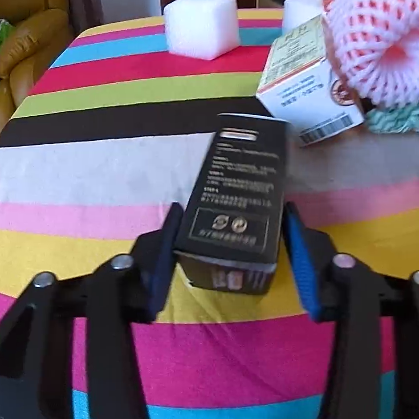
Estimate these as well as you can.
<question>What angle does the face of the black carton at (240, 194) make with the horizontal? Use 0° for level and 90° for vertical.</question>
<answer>2 degrees</answer>
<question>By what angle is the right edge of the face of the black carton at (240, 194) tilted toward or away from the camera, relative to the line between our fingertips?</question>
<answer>toward by 1 degree</answer>
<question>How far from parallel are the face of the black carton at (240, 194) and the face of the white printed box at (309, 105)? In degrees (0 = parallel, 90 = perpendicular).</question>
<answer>88 degrees</answer>
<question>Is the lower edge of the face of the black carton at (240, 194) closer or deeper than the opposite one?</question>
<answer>closer</answer>
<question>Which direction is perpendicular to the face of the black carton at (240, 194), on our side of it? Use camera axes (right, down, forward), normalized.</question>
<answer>x=-0.06, y=-0.57, z=-0.82</answer>
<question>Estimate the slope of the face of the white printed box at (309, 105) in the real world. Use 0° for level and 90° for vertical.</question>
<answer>90 degrees</answer>
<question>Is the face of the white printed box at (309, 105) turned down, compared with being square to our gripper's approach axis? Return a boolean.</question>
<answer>true</answer>
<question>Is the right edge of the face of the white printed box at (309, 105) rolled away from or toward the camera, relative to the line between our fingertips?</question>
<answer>toward</answer>
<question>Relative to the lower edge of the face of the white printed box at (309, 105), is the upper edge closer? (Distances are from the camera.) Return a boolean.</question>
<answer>true</answer>
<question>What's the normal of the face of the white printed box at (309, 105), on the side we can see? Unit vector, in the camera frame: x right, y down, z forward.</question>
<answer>x=-0.34, y=0.80, z=-0.49</answer>
